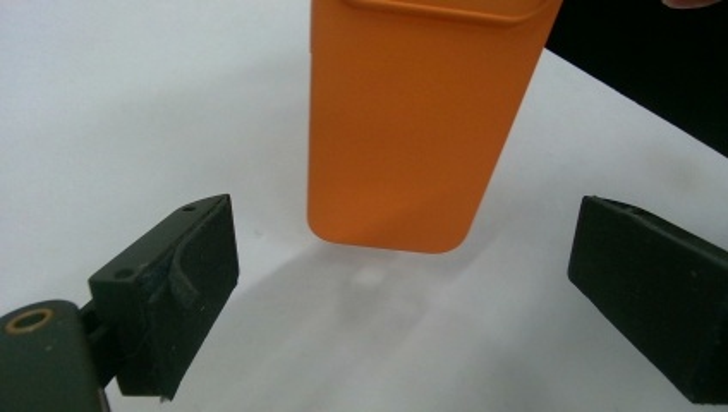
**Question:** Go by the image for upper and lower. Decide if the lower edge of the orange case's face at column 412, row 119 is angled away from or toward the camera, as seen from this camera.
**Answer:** away

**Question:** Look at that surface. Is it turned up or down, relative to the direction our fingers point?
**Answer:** down

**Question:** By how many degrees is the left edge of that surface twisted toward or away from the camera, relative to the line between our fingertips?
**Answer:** toward by 1 deg

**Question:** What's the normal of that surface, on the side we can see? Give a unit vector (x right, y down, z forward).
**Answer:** (0.01, 0.61, -0.79)

